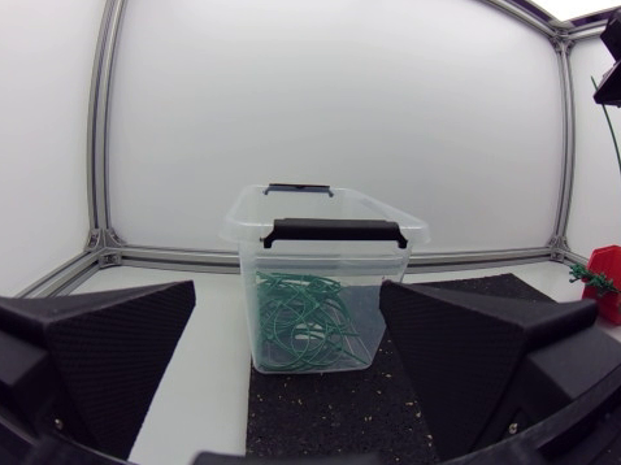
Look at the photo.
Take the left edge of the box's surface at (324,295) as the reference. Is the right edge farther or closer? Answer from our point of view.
farther

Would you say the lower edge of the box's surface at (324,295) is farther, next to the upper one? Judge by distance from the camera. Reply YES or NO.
YES

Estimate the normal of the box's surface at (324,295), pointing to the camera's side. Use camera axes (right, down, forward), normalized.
[0.14, 0.42, -0.90]

